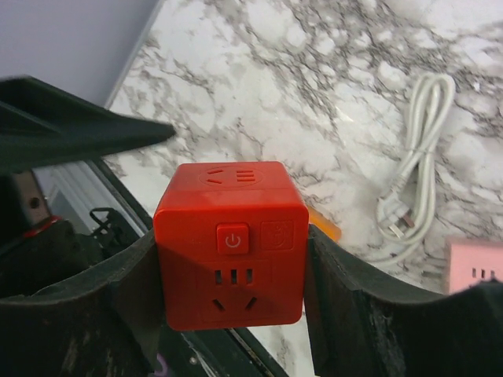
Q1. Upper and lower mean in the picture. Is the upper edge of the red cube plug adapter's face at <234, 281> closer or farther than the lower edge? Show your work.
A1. Normal (right, down, forward): [0.07, 0.28, -0.96]
Result: closer

